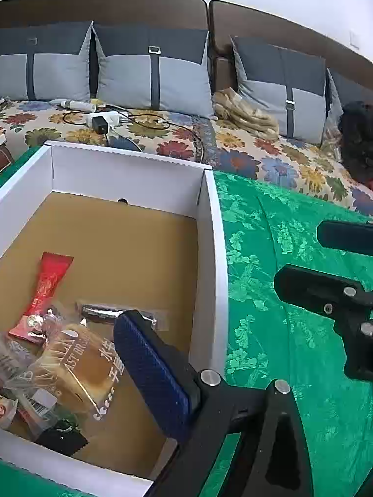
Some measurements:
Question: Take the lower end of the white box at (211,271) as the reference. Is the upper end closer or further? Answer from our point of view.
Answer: further

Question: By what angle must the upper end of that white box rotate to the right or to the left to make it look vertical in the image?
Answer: turn it to the left by 1°

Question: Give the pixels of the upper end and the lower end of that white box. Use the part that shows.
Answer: (204,170) and (202,373)

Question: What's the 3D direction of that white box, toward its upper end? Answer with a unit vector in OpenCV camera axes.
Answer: (0.03, -0.68, 0.74)

